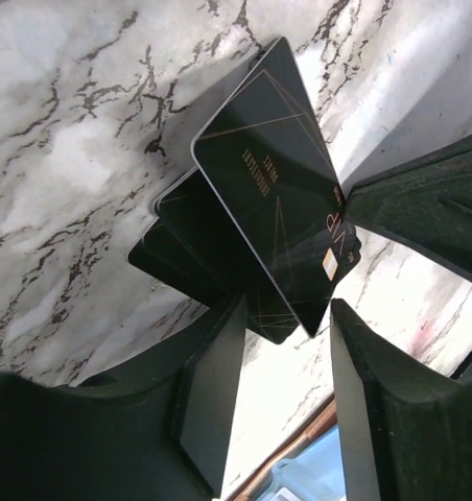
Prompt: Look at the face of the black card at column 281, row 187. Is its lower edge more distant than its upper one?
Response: yes

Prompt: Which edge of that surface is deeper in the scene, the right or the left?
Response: right

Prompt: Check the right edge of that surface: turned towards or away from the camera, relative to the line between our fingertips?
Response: away

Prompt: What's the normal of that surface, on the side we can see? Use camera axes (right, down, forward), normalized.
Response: [0.63, 0.27, -0.72]

